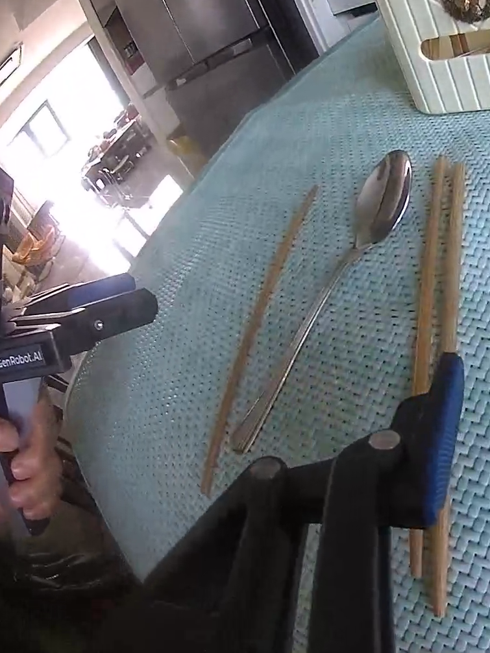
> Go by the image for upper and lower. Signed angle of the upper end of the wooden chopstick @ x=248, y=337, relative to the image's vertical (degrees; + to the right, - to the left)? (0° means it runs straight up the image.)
20
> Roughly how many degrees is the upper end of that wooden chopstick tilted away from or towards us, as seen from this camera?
22 deg away from us
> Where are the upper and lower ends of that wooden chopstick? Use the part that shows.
x=315, y=185 and x=205, y=494
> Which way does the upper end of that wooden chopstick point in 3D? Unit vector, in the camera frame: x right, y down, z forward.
x=0.37, y=-0.87, z=0.34
